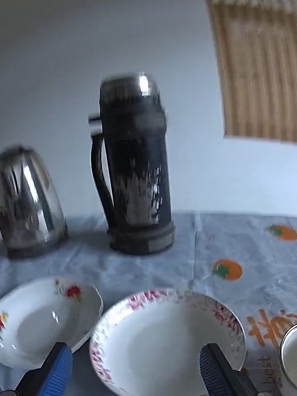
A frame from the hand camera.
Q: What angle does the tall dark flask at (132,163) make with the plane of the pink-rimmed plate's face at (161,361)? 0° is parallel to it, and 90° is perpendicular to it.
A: 88°
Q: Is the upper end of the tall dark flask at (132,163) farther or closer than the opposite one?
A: closer
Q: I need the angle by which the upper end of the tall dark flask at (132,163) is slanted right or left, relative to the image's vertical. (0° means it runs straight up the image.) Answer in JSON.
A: {"direction": "left", "degrees": 4}
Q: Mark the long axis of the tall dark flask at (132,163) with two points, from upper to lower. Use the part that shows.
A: (126,73) and (138,255)
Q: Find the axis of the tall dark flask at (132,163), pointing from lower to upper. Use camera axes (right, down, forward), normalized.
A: (-0.04, -0.96, -0.29)
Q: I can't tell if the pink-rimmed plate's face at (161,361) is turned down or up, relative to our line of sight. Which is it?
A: up
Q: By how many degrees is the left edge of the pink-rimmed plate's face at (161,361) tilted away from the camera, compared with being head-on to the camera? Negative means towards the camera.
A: 2
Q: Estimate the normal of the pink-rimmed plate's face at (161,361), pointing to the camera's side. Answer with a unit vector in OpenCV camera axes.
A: (-0.07, -0.95, -0.30)
